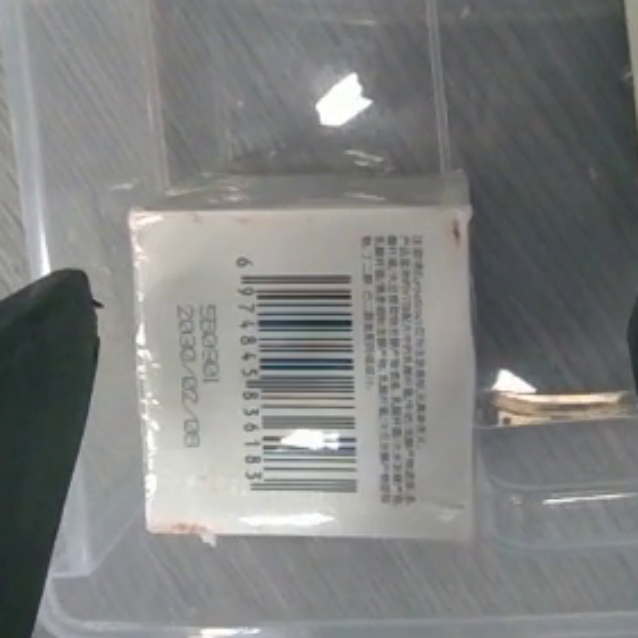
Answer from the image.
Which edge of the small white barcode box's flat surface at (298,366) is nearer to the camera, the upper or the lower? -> Upper.
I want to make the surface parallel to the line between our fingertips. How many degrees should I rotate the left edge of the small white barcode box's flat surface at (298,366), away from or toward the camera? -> Turn it 4° toward the camera.
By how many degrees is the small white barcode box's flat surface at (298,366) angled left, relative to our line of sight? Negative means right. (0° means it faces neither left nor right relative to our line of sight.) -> 8
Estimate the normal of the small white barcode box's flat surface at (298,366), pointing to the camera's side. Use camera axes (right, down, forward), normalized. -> (-0.12, 0.24, -0.96)
